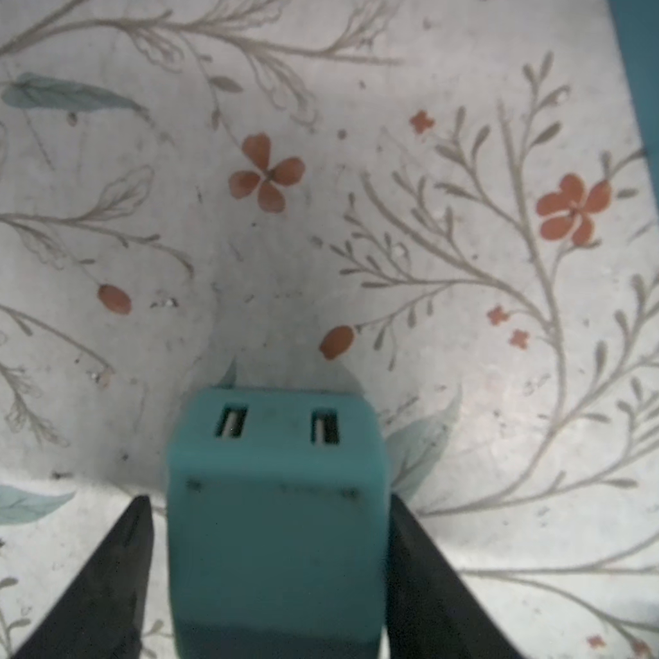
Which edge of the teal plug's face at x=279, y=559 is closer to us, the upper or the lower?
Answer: Upper.
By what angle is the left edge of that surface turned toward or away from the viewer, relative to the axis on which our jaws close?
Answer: Away by 4 deg.
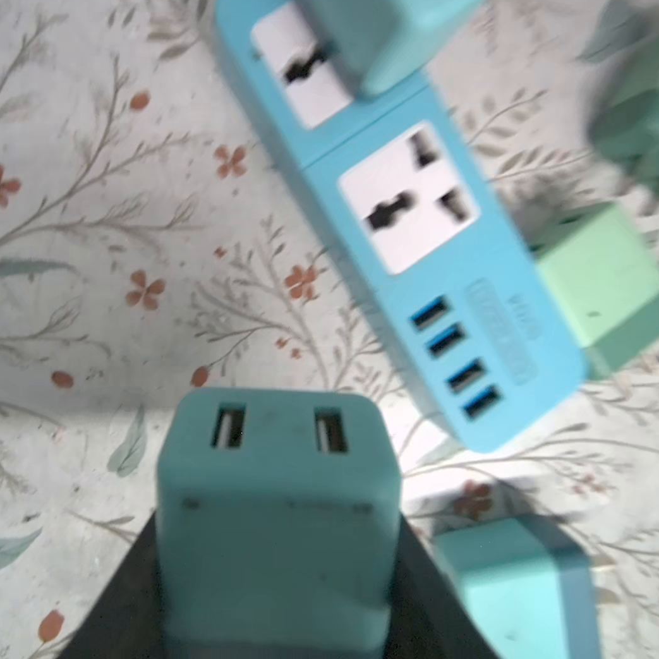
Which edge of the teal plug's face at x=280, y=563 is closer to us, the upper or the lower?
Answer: Upper.
